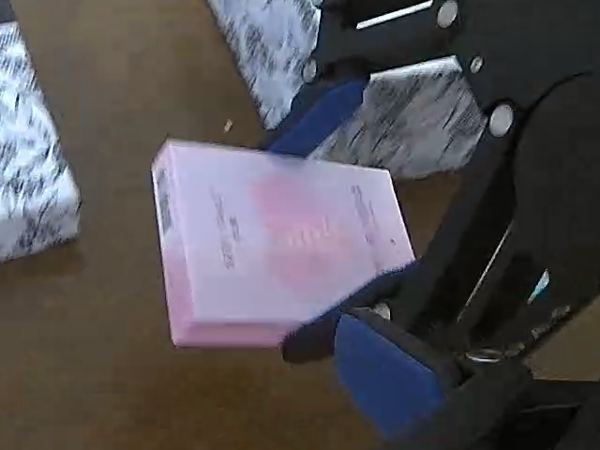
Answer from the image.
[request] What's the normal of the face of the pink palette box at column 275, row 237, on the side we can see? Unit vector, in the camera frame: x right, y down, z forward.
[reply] [0.43, -0.53, -0.73]
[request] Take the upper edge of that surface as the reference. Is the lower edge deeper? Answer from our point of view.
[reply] no
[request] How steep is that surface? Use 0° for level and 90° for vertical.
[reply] 10°
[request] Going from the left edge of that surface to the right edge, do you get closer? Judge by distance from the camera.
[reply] no
